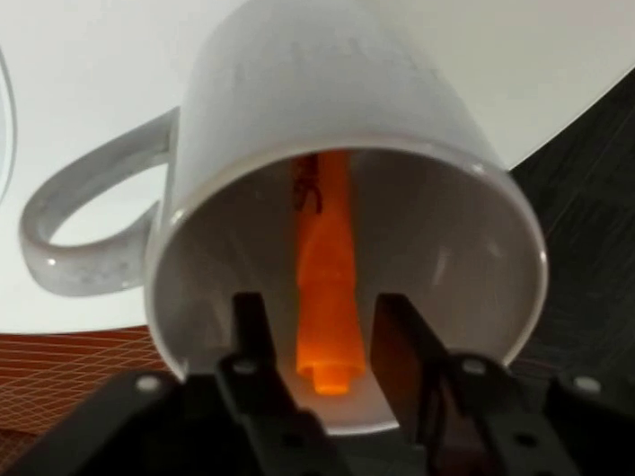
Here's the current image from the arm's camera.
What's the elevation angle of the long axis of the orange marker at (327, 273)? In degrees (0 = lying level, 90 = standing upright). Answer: 61°
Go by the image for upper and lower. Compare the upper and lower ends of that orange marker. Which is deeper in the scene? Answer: the upper end
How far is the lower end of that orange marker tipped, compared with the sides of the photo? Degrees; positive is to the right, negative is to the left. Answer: 2
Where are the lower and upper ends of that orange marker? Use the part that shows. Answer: (330, 394) and (324, 152)
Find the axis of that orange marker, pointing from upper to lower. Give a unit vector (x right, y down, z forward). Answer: x=0.02, y=0.92, z=-0.40
